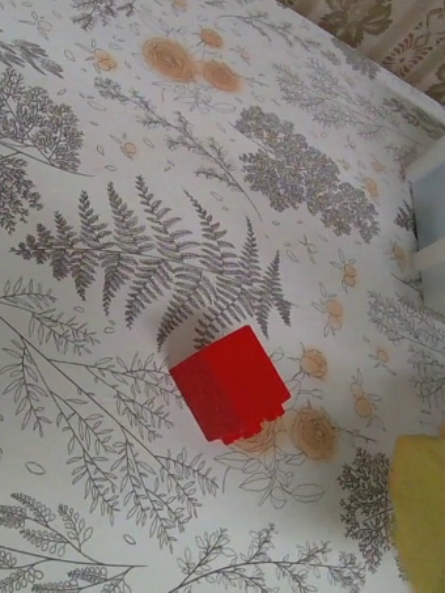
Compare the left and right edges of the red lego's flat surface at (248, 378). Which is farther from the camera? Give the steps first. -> Normal (right, down, forward): (0.50, -0.40, -0.77)
Result: the right edge
